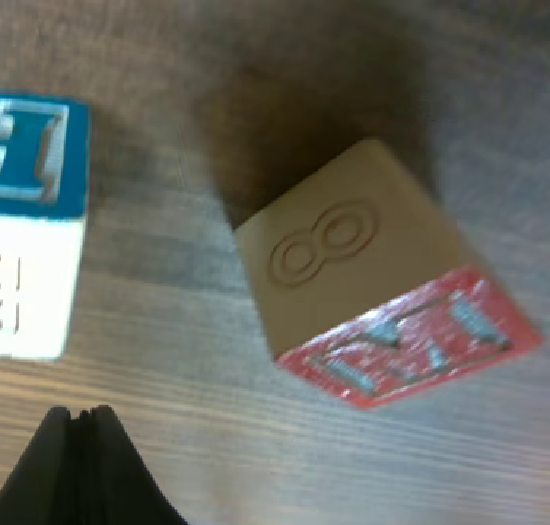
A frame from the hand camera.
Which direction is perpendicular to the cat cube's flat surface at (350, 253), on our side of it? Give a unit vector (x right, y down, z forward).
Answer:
[-0.54, -0.38, -0.75]
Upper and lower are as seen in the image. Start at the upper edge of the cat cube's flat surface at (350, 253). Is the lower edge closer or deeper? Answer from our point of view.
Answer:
Closer.
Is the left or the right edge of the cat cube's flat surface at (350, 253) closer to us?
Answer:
Right.
